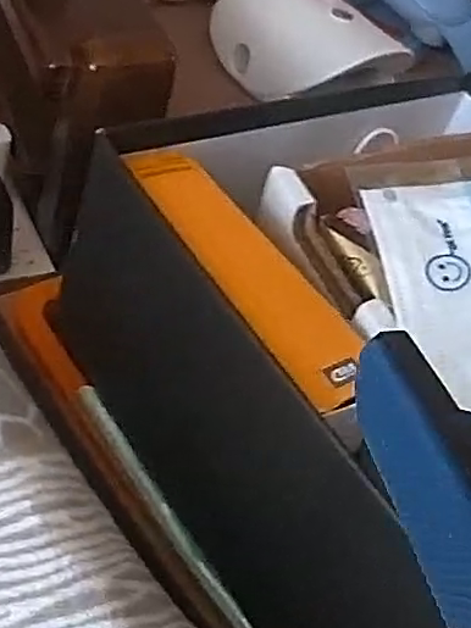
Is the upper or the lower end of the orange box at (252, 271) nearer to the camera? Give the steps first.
Ends: lower (361, 399); upper (143, 143)
Axis, upper to lower (right, down, forward): (0.55, 0.69, -0.47)
Result: The lower end
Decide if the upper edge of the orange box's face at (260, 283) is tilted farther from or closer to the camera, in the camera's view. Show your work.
Normal (right, down, forward): (0.29, -0.69, -0.67)
Result: Farther from the camera
